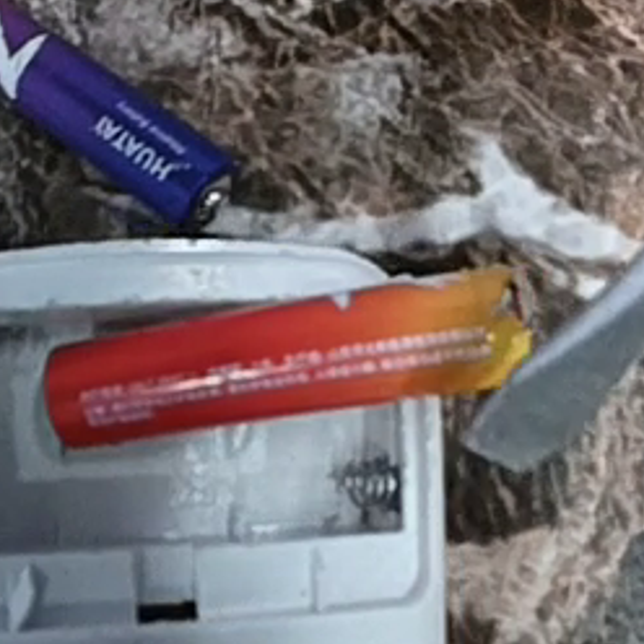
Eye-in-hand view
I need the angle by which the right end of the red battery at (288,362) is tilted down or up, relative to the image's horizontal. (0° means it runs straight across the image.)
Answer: Up by 9 degrees.
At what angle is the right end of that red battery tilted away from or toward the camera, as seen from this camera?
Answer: Toward by 11 degrees.
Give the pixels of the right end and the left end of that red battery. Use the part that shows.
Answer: (533,327) and (44,403)
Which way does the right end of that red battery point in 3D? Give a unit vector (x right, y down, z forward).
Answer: [0.98, -0.16, -0.14]
